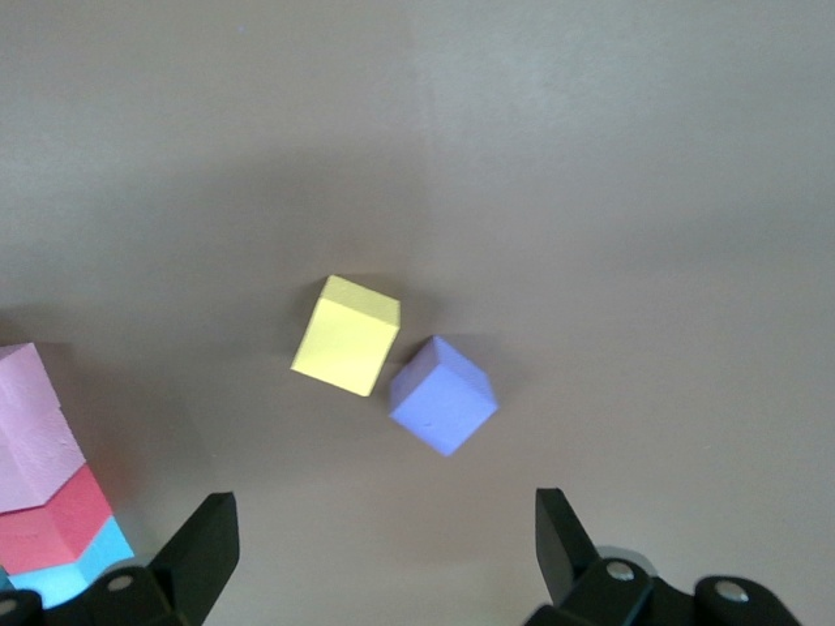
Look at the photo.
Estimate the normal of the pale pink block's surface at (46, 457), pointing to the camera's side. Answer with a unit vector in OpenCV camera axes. [0.99, -0.15, -0.03]
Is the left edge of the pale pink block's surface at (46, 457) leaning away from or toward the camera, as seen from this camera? Toward
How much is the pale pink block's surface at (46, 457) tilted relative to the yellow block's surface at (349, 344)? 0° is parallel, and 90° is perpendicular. 90°
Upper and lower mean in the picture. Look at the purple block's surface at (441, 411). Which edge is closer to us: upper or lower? Upper
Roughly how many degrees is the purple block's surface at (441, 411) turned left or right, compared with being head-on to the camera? Right by 5°
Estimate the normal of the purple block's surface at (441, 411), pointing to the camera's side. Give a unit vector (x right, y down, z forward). [0.03, 0.33, -0.94]
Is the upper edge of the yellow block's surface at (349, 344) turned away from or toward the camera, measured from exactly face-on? Toward
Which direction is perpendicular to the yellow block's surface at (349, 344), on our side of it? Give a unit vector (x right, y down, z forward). [0.02, 0.35, -0.93]
